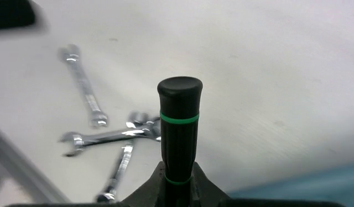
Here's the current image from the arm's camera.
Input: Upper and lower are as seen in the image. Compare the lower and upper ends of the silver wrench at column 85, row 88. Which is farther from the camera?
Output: the upper end
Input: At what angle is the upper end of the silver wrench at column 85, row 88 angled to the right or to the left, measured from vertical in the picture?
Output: 24 degrees to the left
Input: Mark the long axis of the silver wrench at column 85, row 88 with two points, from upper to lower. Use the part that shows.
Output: column 66, row 45 and column 102, row 127
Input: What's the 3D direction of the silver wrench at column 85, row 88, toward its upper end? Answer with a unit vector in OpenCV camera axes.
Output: x=-0.44, y=-0.86, z=0.26
